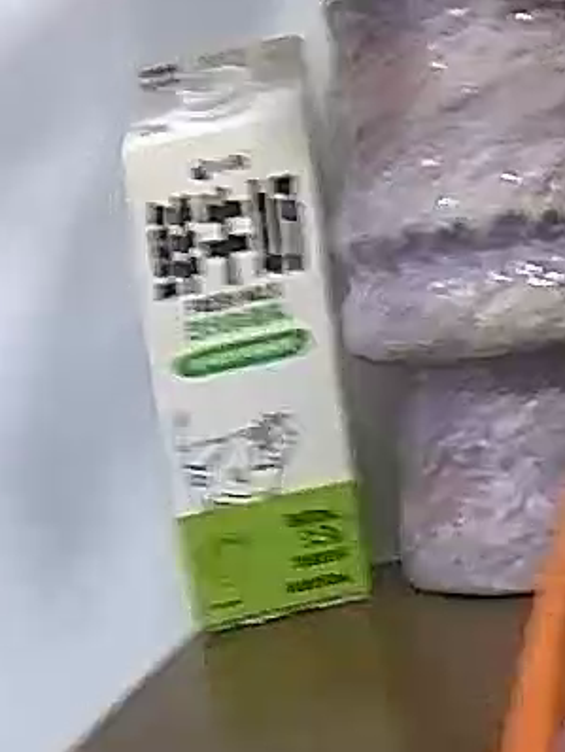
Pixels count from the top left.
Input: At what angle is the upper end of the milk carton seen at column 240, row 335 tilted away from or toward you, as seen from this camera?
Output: toward me by 1°
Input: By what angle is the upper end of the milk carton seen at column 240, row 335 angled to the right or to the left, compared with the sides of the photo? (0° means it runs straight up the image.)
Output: to the left by 8°
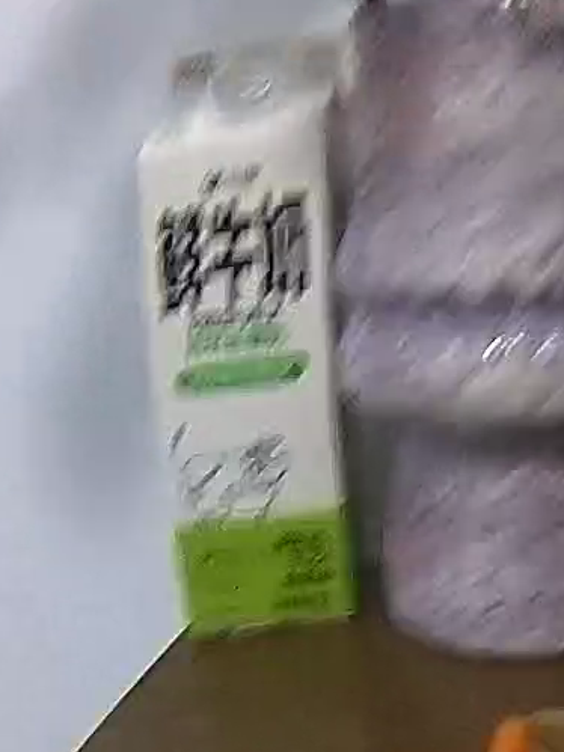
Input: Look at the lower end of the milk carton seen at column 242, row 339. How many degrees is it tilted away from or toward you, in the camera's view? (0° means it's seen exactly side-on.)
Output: away from me by 10°
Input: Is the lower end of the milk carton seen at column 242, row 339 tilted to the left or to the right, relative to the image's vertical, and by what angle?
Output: to the right by 4°
